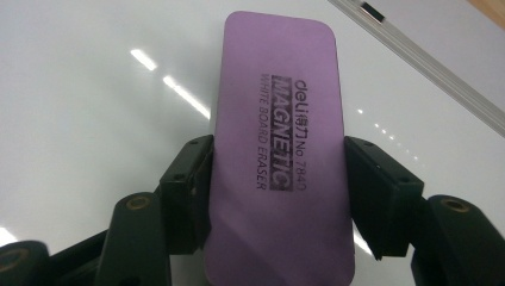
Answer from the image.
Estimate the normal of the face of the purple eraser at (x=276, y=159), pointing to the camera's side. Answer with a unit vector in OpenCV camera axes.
x=0.08, y=-0.25, z=-0.97

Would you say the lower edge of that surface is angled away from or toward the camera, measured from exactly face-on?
toward

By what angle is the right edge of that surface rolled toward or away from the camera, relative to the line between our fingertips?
away by 4 degrees

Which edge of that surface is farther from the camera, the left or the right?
right

